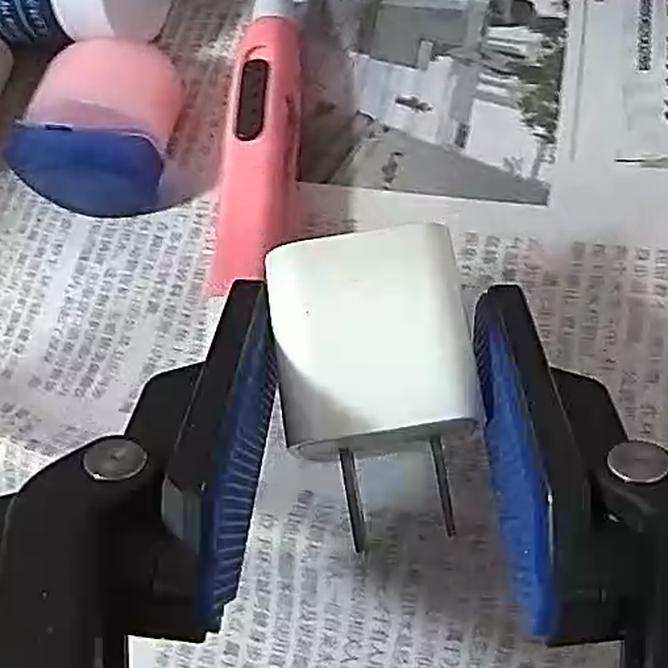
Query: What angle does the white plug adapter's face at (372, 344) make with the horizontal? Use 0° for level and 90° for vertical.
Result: 5°
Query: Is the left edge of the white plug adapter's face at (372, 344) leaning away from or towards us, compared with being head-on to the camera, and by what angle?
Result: 7° away from us
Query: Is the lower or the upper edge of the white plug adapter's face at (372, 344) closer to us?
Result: the lower edge
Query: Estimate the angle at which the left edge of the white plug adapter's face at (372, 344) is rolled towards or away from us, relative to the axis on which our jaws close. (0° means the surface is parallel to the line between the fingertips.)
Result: 6° away from us
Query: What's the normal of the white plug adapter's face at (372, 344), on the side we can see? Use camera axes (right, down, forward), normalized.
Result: (-0.16, -0.21, -0.96)
